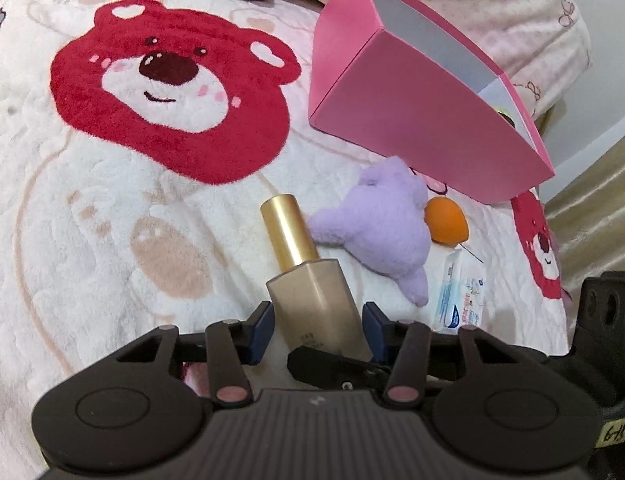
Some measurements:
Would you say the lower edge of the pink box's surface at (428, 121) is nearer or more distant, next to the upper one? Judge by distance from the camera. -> More distant.
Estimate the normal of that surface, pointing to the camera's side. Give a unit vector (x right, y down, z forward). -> x=-0.04, y=0.93, z=-0.36
